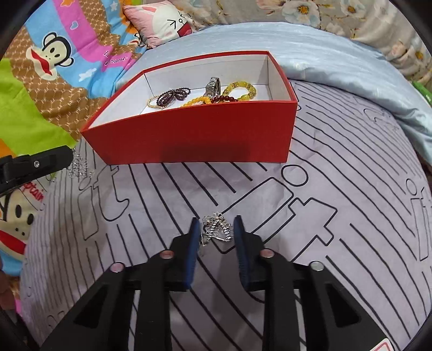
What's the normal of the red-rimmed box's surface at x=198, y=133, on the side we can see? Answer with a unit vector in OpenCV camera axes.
[-0.13, 0.83, -0.55]
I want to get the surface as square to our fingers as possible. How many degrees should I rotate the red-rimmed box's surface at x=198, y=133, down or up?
turn it 44° up
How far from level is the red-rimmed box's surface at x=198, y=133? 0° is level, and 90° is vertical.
90°
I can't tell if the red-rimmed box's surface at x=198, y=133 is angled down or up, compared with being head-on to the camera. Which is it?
down
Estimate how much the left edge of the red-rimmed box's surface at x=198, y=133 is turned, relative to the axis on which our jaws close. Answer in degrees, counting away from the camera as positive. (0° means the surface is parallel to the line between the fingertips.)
7
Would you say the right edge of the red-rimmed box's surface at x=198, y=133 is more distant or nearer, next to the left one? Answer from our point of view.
nearer
